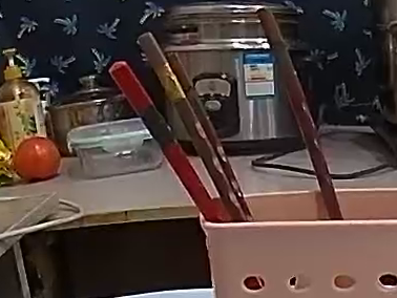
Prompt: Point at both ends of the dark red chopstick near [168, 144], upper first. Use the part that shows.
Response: [114, 62] and [220, 229]

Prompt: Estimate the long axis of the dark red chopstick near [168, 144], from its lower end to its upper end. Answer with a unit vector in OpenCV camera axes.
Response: x=-0.45, y=-0.81, z=-0.38

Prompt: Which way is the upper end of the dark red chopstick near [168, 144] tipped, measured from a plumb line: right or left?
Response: left

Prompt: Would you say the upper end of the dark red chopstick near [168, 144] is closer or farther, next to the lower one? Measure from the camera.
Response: closer

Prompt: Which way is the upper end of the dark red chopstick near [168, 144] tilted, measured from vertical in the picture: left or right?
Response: left

